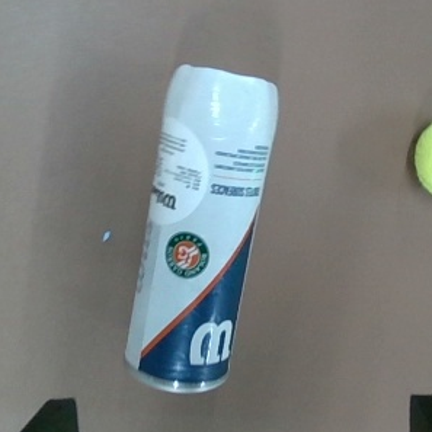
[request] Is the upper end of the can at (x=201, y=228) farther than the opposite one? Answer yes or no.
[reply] no
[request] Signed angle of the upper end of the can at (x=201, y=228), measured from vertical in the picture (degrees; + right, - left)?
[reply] 10
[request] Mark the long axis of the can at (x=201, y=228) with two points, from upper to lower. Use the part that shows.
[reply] (x=228, y=71) and (x=173, y=392)
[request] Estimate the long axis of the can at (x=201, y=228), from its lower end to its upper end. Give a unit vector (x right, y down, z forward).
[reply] x=0.17, y=-0.97, z=-0.20
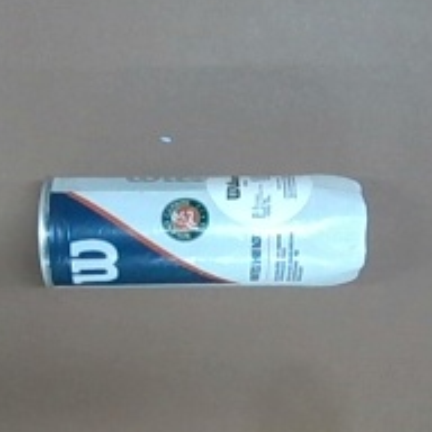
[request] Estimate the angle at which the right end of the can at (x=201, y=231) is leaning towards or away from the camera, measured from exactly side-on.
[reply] away by 2 deg
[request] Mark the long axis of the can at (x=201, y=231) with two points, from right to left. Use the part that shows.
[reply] (x=365, y=232) and (x=38, y=230)
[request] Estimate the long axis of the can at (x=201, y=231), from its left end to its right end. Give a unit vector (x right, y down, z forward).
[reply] x=1.00, y=0.01, z=0.04
